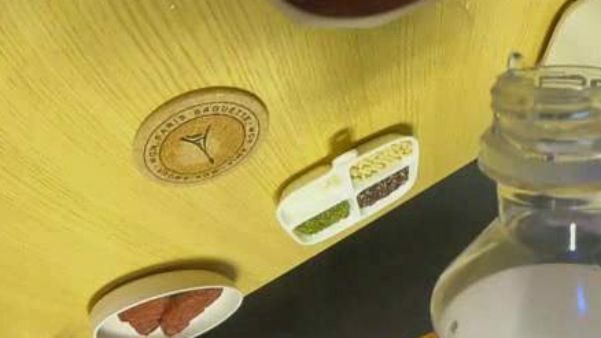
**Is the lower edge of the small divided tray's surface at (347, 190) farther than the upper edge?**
Yes

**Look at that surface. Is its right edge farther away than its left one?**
Yes

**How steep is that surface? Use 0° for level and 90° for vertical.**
9°

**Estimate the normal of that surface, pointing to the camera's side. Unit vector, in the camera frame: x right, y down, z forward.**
(0.48, 0.66, -0.57)

